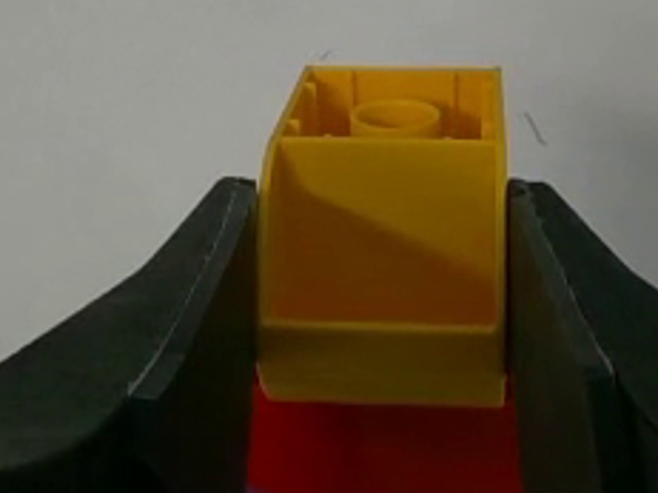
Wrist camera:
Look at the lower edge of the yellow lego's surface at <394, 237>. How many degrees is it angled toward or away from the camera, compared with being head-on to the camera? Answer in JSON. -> {"direction": "toward", "degrees": 14}
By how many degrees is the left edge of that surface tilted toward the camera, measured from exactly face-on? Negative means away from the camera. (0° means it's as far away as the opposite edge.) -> -3
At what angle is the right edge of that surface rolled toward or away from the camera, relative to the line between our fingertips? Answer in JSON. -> {"direction": "toward", "degrees": 2}
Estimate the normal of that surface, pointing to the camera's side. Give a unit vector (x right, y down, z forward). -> x=-0.10, y=-0.23, z=-0.97
